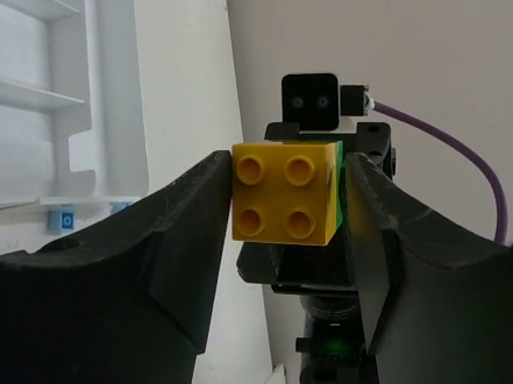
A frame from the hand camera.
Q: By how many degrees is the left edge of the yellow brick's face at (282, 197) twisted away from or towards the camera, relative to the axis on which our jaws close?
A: Away by 5 degrees
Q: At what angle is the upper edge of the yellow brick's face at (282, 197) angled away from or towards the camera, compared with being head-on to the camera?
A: Towards by 11 degrees
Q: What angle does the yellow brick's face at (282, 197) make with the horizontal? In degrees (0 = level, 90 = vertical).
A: 86 degrees
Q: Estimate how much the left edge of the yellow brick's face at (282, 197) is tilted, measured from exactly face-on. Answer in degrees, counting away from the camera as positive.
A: 10
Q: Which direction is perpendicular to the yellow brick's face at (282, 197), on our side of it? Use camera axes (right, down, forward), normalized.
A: x=-0.22, y=0.17, z=-0.96
